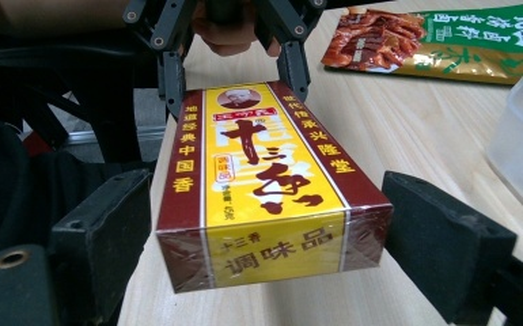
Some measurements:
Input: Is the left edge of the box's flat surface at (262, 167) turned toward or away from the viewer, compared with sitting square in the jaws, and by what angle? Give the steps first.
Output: Normal (right, down, forward): x=-0.02, y=-0.83, z=-0.55
Line between the fingertips: x=1.00, y=0.01, z=0.10
Result: 4 deg away
